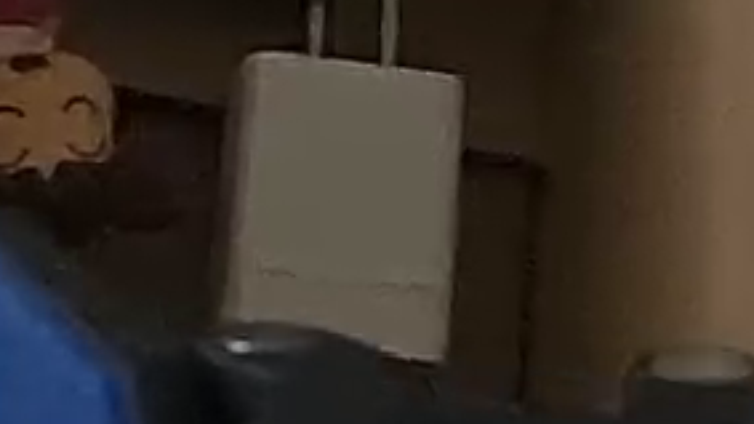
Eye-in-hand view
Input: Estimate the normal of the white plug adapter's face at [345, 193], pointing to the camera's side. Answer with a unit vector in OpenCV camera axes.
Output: [0.23, -0.28, -0.93]
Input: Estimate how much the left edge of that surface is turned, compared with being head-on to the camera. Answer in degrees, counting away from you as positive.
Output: -13
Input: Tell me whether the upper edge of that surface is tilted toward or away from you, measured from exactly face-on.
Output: away
